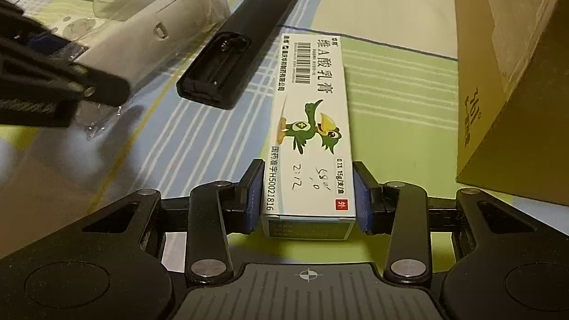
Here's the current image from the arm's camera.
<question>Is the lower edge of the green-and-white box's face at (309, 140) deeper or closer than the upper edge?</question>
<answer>Closer.</answer>
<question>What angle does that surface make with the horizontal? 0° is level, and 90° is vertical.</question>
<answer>3 degrees.</answer>
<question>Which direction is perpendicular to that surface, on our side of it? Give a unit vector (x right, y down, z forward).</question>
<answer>x=-0.03, y=-0.56, z=-0.83</answer>
